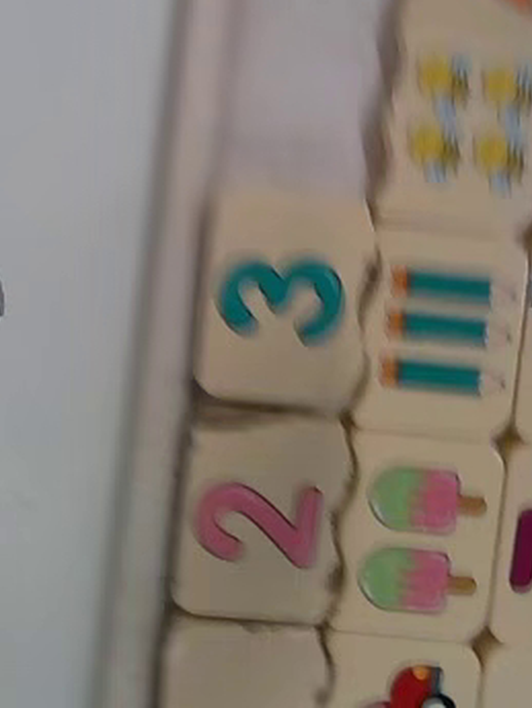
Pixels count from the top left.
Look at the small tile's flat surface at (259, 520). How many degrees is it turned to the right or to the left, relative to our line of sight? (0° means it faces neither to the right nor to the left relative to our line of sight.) 6° right
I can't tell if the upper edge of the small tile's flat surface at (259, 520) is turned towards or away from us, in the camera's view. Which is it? Towards
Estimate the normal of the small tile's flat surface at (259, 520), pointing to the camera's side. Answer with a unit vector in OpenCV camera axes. (0.11, 0.17, -0.98)
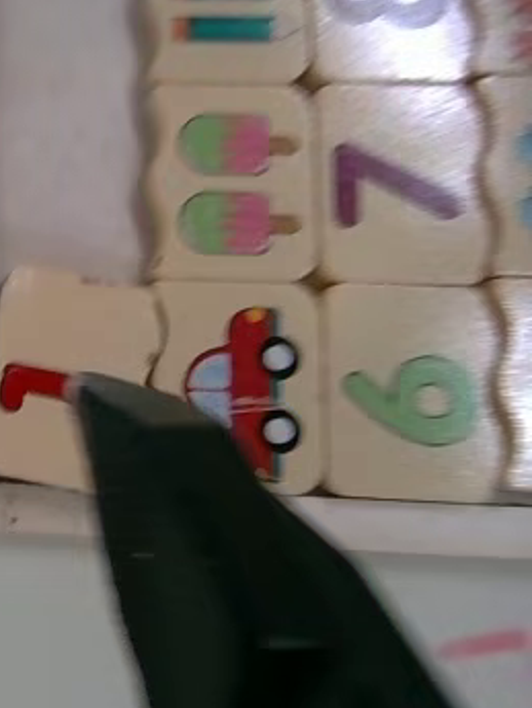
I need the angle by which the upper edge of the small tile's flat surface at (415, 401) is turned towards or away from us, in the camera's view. 4° away
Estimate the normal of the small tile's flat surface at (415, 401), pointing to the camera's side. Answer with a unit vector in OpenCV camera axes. (0.39, -0.10, -0.91)
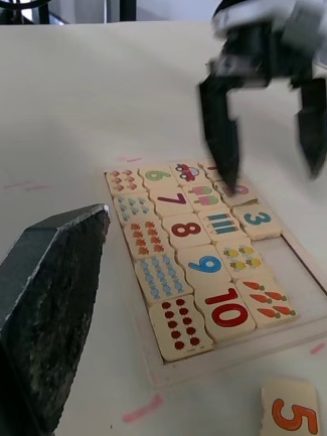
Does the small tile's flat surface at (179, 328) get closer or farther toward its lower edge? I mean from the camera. Closer
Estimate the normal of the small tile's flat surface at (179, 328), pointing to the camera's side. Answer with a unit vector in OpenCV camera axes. (0.03, -0.78, -0.63)
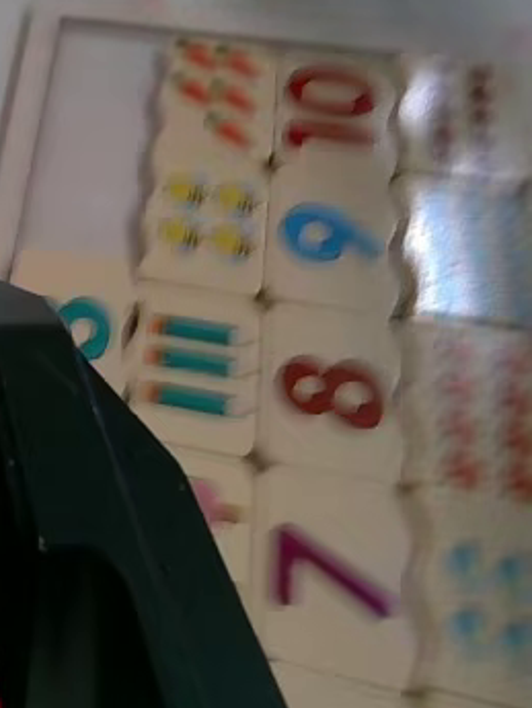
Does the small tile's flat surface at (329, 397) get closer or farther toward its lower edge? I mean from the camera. Closer
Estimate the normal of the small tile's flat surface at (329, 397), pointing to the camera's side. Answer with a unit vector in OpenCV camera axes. (0.31, -0.31, -0.90)
